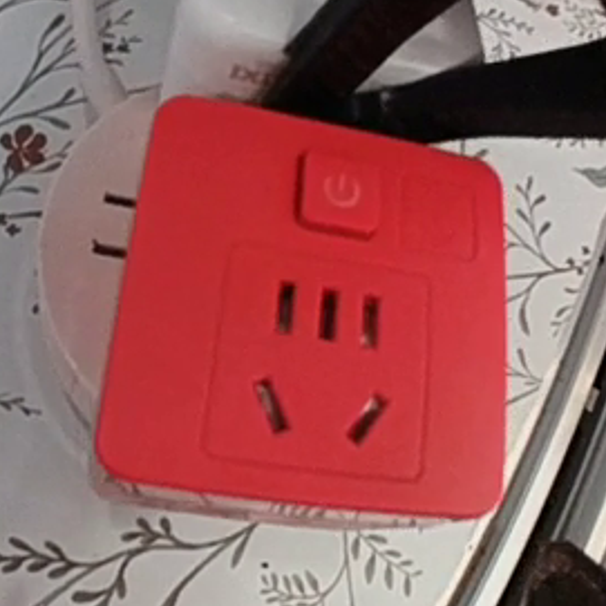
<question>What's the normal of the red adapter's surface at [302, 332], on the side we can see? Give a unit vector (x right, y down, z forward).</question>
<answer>x=0.30, y=-0.27, z=-0.91</answer>
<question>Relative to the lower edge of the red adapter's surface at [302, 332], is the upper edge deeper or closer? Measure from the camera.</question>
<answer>deeper</answer>
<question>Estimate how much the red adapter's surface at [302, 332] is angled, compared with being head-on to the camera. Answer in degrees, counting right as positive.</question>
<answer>18</answer>
